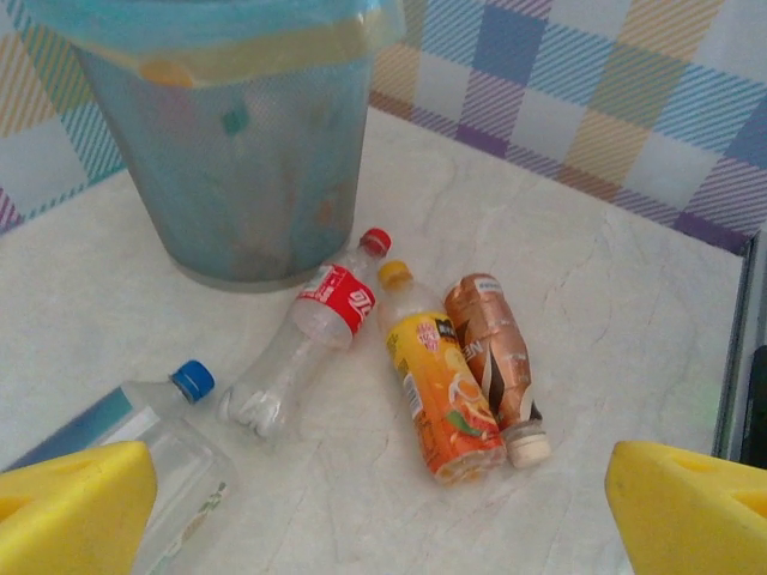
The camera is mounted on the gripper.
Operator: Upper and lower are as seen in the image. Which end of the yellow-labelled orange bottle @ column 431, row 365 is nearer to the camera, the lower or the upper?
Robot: Lower.
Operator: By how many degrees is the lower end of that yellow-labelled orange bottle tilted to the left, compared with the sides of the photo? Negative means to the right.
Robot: -23
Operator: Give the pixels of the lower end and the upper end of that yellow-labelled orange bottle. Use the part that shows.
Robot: column 477, row 477 and column 388, row 263
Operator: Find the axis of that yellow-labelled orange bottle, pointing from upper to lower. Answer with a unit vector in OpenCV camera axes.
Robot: x=0.27, y=0.69, z=-0.67
